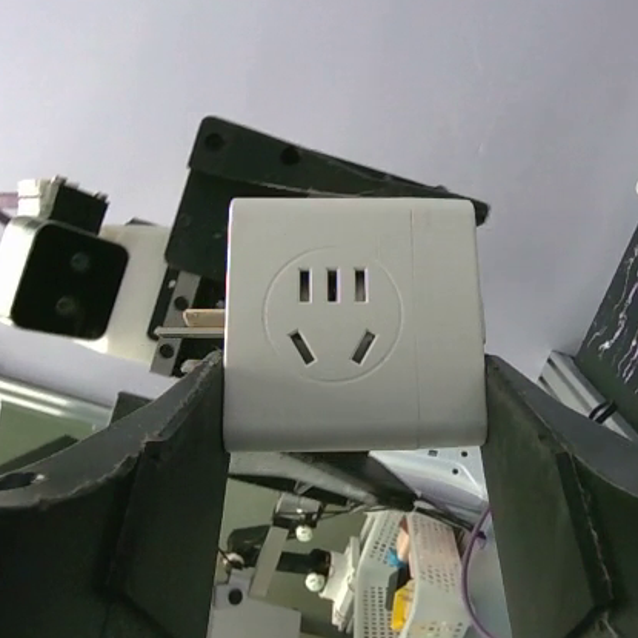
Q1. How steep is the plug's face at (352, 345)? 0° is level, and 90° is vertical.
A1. 82 degrees

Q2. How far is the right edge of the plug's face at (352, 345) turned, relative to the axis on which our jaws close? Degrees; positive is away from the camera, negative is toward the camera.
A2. 3

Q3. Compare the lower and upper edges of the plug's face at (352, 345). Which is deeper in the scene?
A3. upper

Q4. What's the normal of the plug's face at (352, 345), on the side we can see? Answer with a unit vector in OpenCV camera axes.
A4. x=-0.02, y=-0.19, z=-0.98

